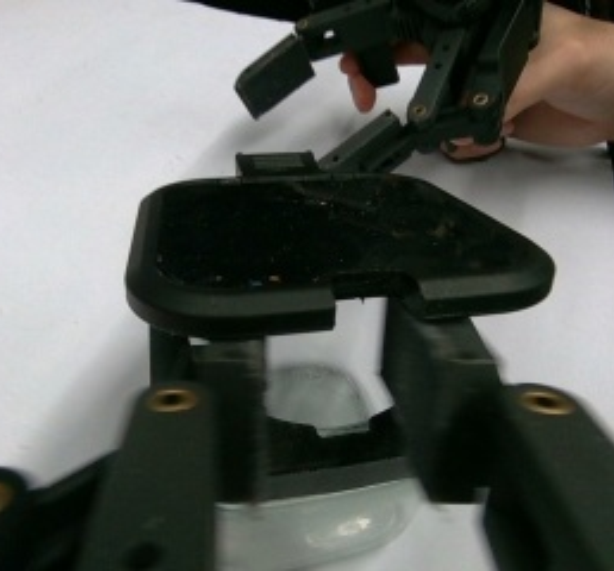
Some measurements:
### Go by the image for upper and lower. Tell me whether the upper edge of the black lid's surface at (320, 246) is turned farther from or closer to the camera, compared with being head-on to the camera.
farther

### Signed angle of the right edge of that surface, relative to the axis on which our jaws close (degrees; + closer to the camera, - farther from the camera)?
-1

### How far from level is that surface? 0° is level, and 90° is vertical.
16 degrees

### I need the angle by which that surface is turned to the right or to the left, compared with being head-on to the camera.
right by 6 degrees

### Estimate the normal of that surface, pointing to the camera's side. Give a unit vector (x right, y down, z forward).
(0.04, -0.83, -0.56)

